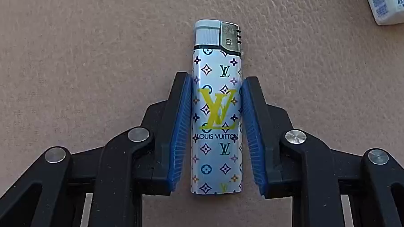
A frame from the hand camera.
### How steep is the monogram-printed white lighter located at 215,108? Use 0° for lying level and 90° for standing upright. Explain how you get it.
Ends: lower 217,195; upper 213,20
Axis, upper to lower (right, down, forward): (0.01, 1.00, -0.07)
Up: (0.19, -0.07, -0.98)
Result: 0°.

